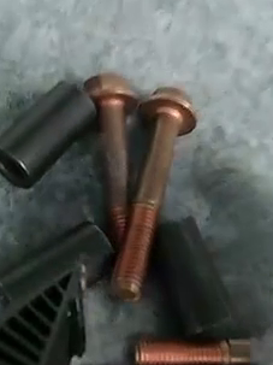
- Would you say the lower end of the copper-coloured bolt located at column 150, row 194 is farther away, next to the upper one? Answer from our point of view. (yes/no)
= no
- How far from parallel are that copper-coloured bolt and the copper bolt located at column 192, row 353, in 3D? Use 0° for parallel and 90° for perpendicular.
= 73 degrees
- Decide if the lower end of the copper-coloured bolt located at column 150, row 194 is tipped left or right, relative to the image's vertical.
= left
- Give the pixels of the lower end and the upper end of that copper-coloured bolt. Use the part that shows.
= column 122, row 298 and column 178, row 89
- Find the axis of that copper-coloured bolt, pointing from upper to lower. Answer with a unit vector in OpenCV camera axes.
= (-0.24, 0.83, -0.51)
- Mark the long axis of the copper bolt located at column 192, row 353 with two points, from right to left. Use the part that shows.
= column 251, row 353 and column 135, row 353
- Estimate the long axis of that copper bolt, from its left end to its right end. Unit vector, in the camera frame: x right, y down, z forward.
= (0.97, 0.06, 0.22)
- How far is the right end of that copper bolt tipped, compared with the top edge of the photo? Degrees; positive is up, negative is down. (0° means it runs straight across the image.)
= 0
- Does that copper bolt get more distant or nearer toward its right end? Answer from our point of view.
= more distant
